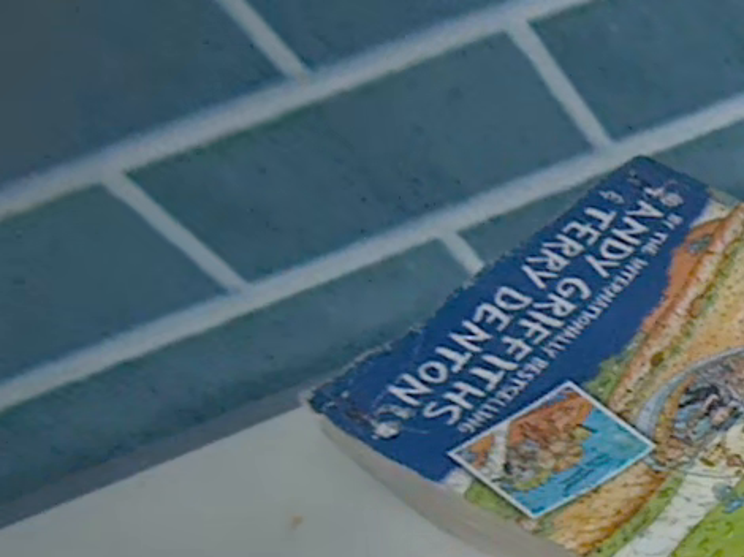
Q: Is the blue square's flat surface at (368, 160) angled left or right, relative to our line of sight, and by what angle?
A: Right by 1 deg.
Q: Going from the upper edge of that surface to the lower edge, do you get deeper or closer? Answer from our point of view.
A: Deeper.
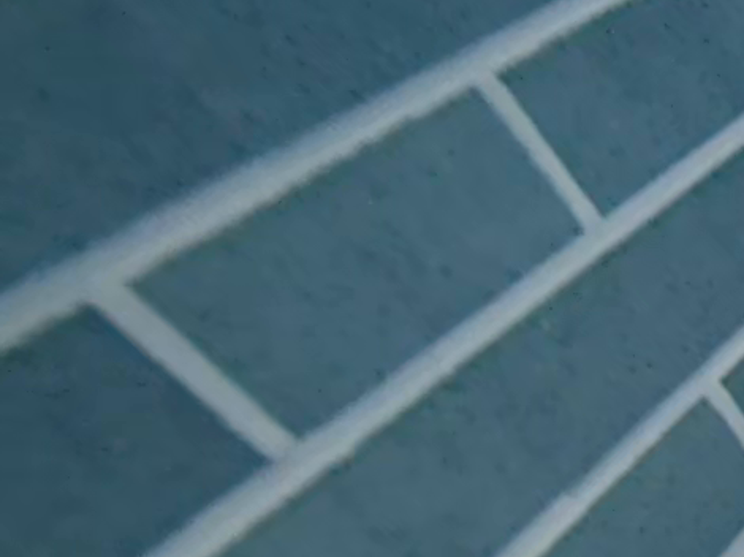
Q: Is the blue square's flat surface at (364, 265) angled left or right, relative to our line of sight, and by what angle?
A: Right by 32 deg.
